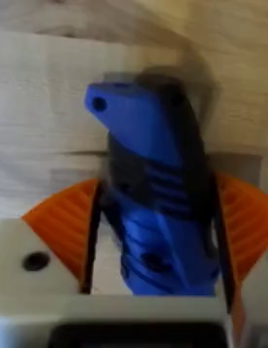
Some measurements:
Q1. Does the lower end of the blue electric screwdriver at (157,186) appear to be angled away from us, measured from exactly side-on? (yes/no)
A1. yes

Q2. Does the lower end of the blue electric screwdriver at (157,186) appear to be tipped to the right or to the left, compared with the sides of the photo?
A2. to the right

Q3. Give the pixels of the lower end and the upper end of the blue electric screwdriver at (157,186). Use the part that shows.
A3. (175,301) and (140,74)

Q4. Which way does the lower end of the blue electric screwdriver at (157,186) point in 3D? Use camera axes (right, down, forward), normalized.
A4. (0.16, 0.92, 0.35)

